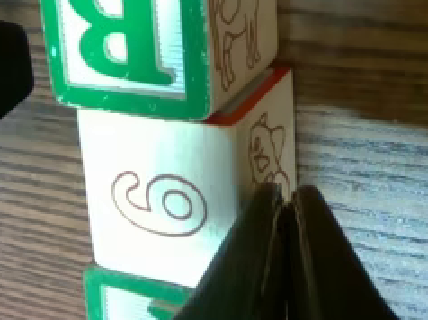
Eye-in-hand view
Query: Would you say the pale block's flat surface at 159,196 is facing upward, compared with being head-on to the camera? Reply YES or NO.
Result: NO
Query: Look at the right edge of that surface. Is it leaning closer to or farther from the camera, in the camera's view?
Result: Closer to the camera
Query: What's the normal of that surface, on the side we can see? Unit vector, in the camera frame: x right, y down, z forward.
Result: [-0.41, 0.44, -0.80]
